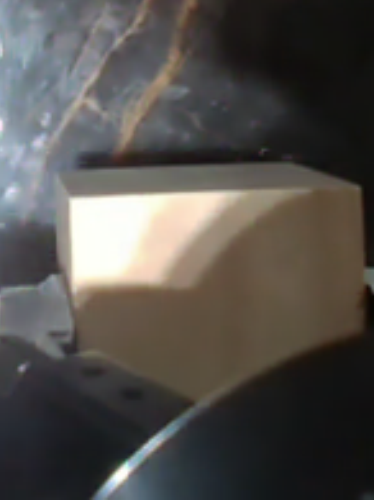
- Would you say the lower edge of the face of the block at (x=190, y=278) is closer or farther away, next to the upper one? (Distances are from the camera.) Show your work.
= Normal (right, down, forward): (0.15, 0.20, -0.97)
Result: farther away
